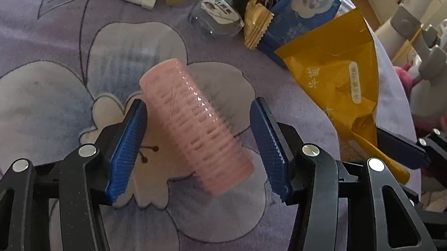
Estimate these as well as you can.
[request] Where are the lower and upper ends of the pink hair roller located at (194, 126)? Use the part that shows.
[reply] (234, 186) and (156, 64)
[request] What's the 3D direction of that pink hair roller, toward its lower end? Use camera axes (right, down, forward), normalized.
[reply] x=0.54, y=0.84, z=0.08
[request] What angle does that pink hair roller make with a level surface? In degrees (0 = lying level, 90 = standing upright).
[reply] 4°.
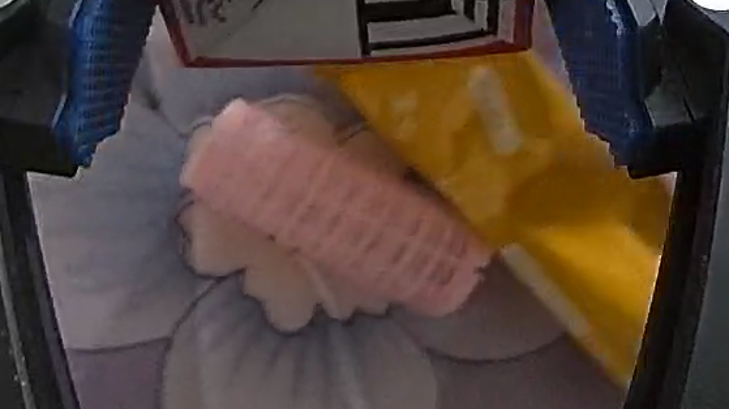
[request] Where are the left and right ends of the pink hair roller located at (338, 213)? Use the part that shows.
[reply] (206, 130) and (477, 284)
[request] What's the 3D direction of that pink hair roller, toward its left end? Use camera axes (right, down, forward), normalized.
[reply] x=-0.84, y=-0.52, z=-0.12
